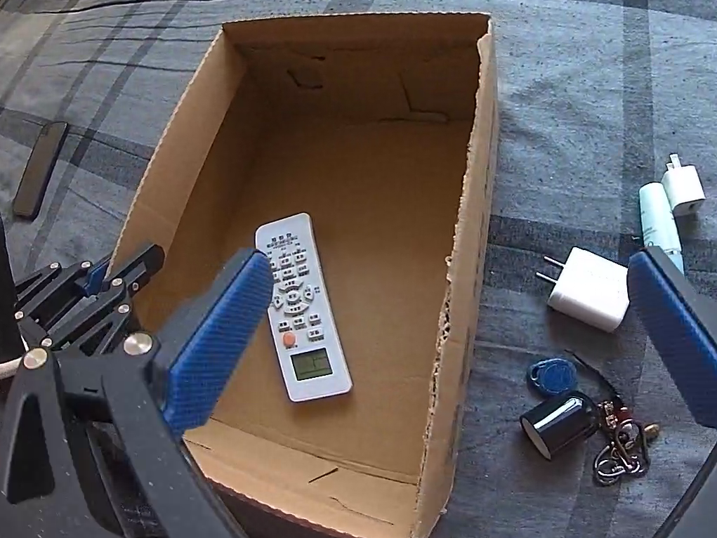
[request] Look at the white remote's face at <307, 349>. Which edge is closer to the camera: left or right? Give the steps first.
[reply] Normal (right, down, forward): (-0.29, -0.16, -0.94)
Result: Right
